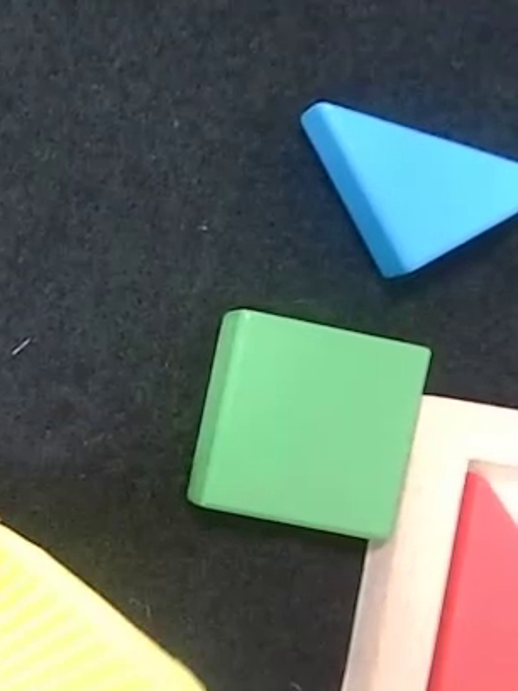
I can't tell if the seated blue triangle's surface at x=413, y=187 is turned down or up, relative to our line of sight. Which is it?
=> up
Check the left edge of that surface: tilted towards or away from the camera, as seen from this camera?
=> towards
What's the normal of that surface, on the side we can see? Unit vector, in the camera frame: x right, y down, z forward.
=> [0.37, -0.07, -0.93]
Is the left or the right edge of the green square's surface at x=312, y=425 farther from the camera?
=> right
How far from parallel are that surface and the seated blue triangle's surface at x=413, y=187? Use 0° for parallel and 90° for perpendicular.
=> 1 deg
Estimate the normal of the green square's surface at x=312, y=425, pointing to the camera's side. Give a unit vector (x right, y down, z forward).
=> [0.38, -0.05, -0.93]
